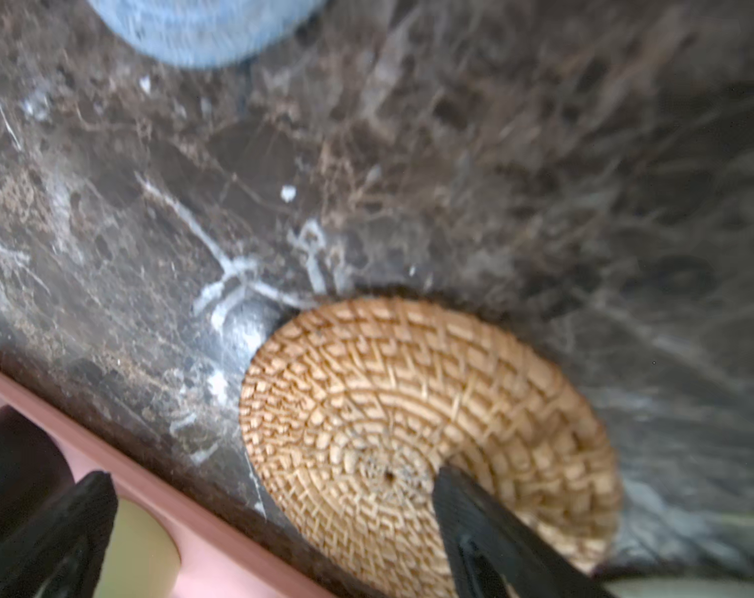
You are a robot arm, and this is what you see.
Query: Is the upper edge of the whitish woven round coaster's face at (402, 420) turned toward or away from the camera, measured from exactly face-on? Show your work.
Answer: Normal (right, down, forward): (-0.17, 0.36, -0.92)
Result: toward
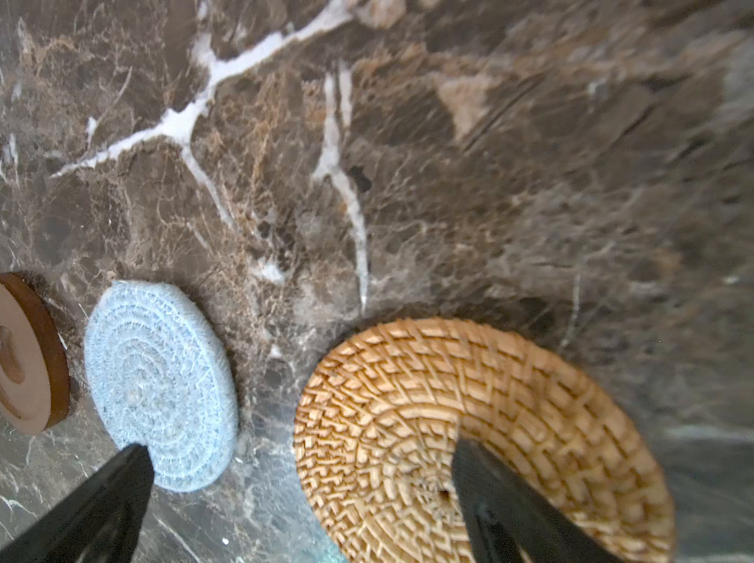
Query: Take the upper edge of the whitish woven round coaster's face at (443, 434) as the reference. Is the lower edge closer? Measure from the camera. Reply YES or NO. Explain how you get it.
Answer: Normal (right, down, forward): (-0.25, 0.19, -0.95)
Result: NO
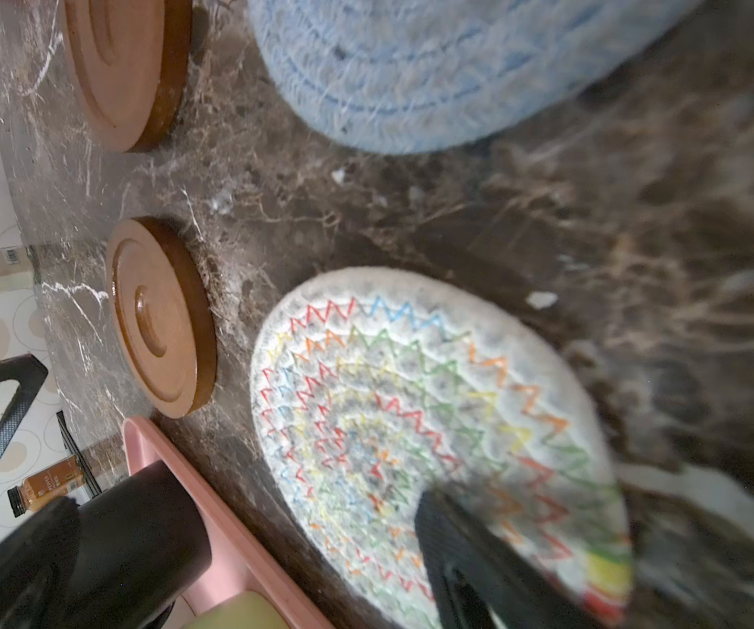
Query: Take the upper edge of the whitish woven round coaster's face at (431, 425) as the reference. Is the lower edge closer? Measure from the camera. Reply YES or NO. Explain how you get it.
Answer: Normal (right, down, forward): (-0.45, 0.28, -0.85)
Result: NO
